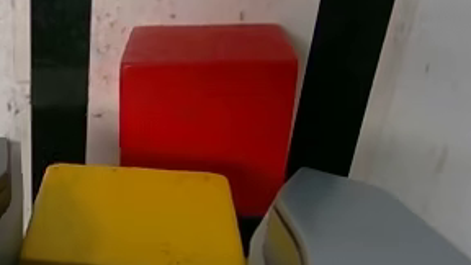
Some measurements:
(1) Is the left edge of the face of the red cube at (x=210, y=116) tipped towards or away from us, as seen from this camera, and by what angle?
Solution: 4° towards us
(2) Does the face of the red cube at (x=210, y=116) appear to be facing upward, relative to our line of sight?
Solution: nope
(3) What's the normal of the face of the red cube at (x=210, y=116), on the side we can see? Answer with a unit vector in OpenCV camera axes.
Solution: [0.10, 0.32, -0.94]
